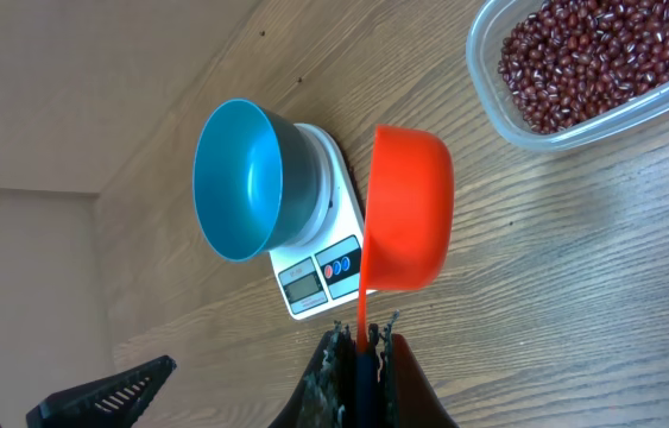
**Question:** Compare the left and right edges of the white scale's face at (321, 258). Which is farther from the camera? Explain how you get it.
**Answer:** Normal (right, down, forward): [-0.66, 0.10, -0.74]
Result: the left edge

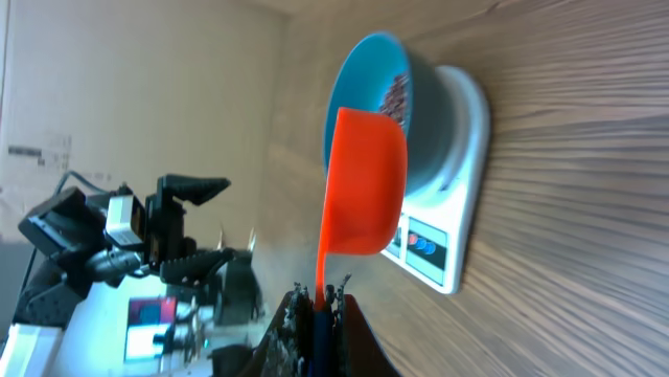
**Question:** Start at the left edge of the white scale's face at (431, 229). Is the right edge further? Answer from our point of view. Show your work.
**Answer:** Normal (right, down, forward): [-0.91, 0.00, -0.40]
Result: no

